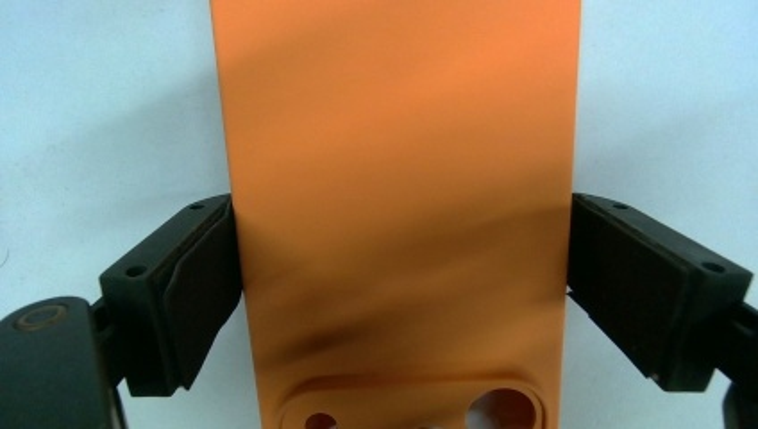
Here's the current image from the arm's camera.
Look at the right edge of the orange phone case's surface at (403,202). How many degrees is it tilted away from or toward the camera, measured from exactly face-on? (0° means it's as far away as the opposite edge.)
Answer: 3 degrees away from the camera
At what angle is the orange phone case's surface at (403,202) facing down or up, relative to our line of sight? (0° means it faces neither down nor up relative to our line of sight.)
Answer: 10 degrees down
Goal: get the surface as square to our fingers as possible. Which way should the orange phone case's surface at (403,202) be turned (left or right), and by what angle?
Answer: 0 degrees
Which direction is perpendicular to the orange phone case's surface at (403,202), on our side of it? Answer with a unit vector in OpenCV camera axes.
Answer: x=0.00, y=0.21, z=-0.98
